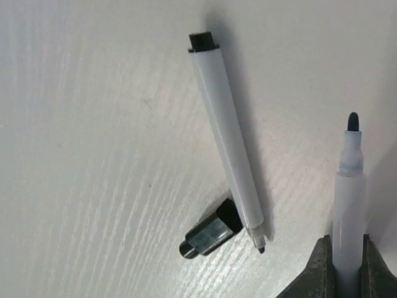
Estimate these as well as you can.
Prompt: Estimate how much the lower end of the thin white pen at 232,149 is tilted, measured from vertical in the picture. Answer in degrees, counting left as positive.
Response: -15

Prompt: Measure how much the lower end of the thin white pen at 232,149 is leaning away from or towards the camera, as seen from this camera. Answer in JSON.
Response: {"direction": "away", "degrees": 21}

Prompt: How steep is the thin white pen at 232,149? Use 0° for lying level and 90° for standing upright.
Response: 0°

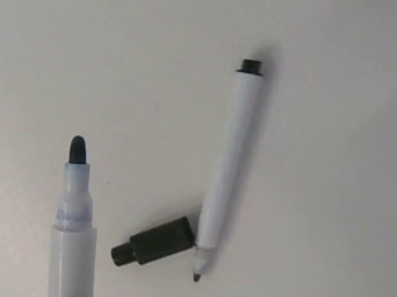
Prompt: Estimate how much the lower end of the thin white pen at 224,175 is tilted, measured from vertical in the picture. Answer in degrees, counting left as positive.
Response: 15

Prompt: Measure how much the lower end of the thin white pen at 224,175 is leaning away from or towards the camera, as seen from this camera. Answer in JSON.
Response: {"direction": "away", "degrees": 4}

